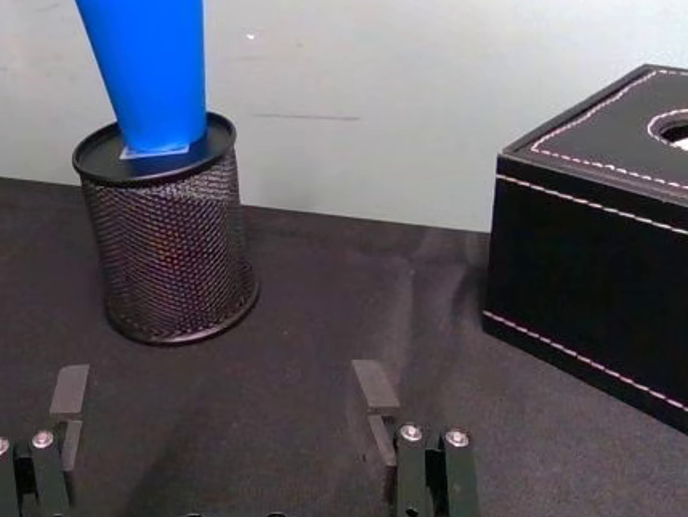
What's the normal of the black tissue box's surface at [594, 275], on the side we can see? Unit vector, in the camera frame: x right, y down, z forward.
[-0.68, 0.46, -0.58]

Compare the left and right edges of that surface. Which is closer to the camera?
The right edge

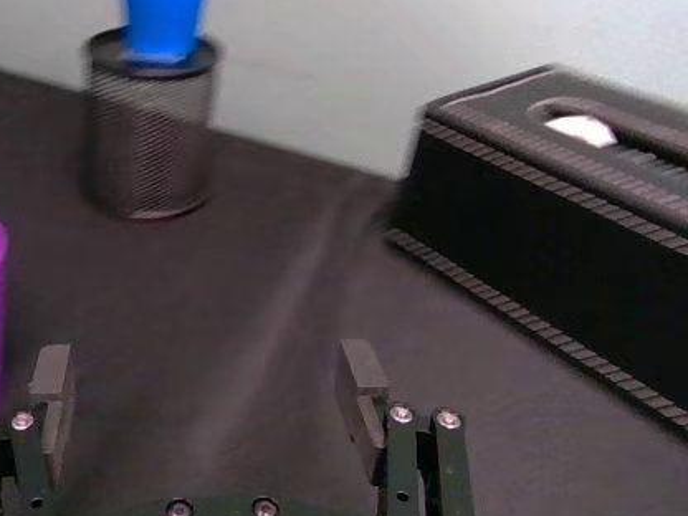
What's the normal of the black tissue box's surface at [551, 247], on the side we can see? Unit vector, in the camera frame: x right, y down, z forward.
[-0.66, 0.35, -0.66]

